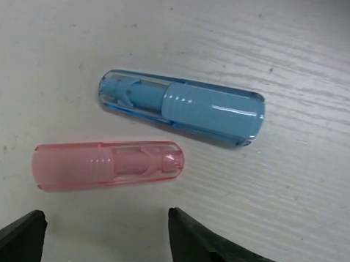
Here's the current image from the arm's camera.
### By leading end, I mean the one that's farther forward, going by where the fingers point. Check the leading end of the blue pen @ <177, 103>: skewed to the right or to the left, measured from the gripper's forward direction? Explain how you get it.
Ends: left <99, 84>; right <261, 125>
Axis, right to left (right, down, forward): x=-0.95, y=-0.28, z=0.12
Fingers: x=-0.14, y=-0.66, z=0.74
Result: left

